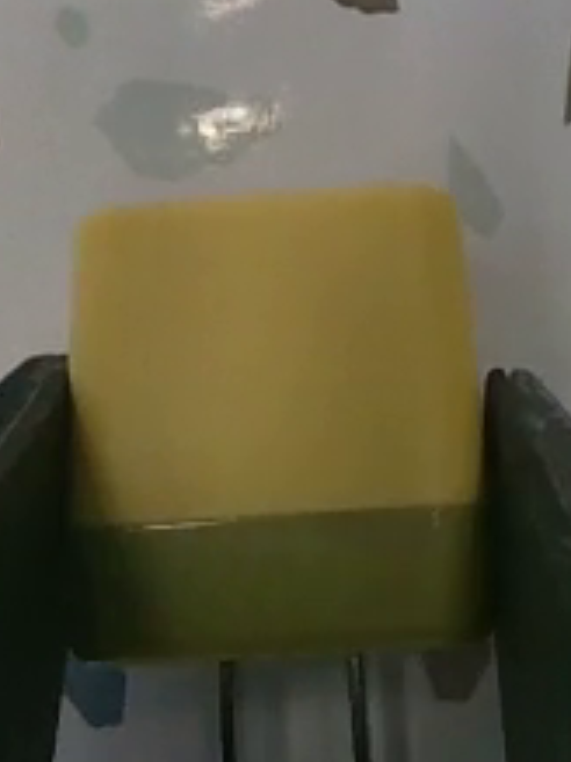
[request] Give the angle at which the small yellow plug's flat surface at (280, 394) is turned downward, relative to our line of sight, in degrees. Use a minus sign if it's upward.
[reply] -11
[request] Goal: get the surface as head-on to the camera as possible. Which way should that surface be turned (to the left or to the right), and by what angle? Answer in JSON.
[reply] {"turn": "right", "degrees": 7}
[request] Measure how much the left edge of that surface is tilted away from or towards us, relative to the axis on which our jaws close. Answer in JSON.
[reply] {"direction": "away", "degrees": 4}
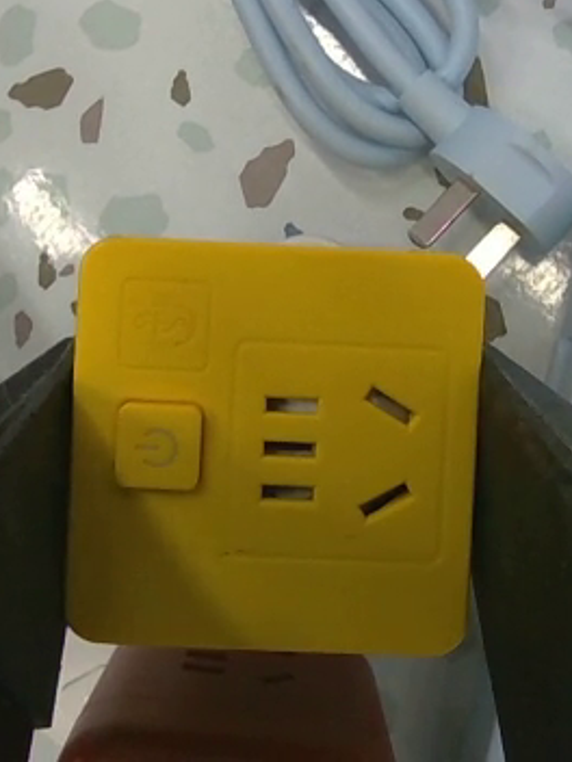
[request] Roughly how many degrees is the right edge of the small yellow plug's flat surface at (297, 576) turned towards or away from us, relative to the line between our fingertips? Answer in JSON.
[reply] {"direction": "none", "degrees": 0}
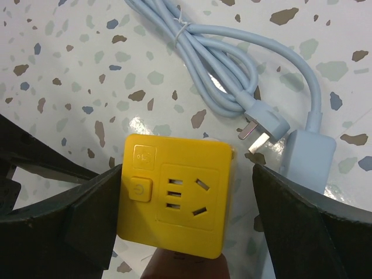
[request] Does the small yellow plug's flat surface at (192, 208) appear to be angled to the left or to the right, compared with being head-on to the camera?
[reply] Left.
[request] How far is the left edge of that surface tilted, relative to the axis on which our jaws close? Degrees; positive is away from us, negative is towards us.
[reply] 14
